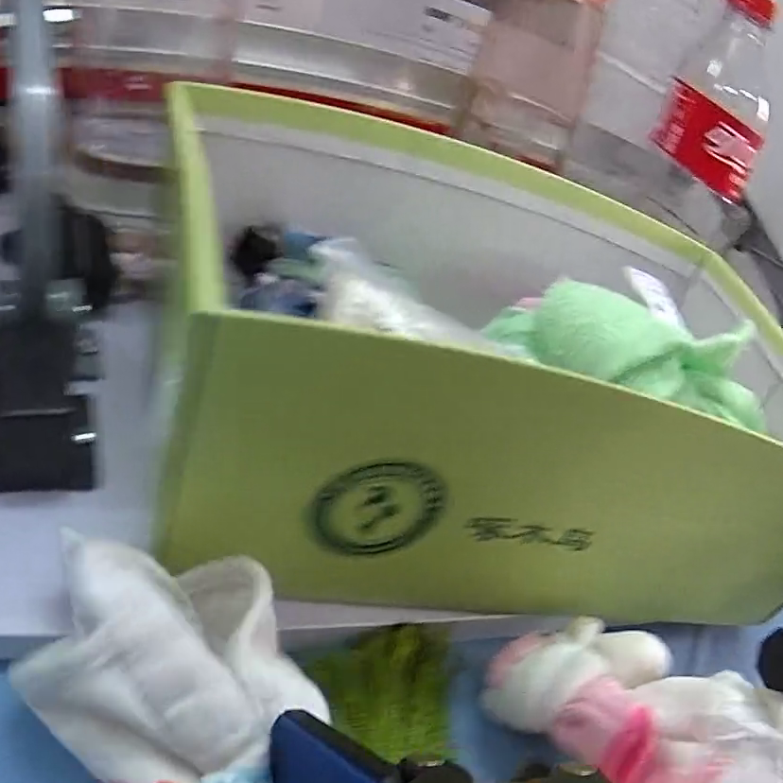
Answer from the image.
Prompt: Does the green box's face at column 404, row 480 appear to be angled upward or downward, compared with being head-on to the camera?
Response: downward

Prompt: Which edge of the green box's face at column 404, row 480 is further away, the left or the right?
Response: the right edge

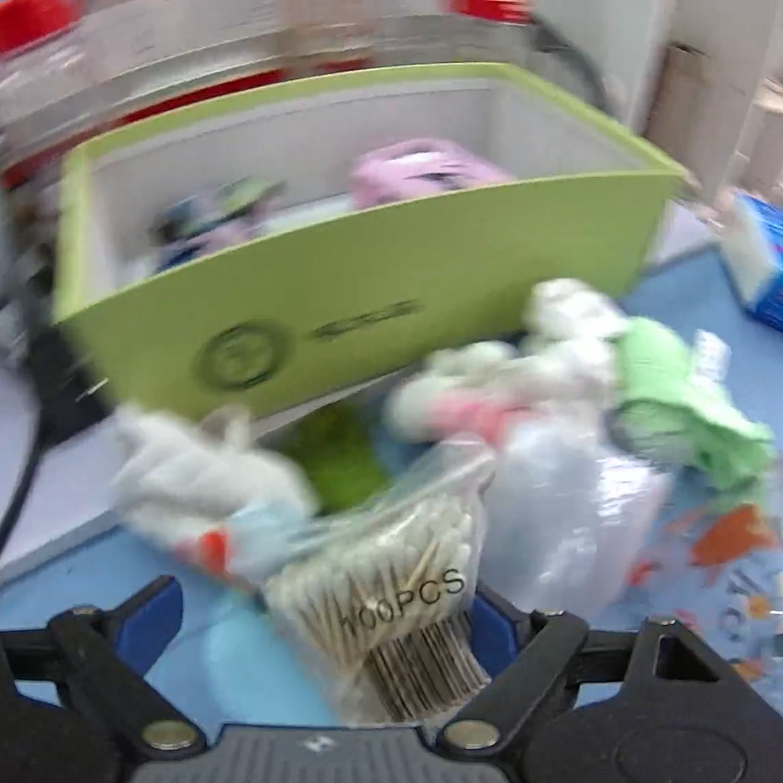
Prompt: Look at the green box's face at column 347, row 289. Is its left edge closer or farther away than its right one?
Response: closer

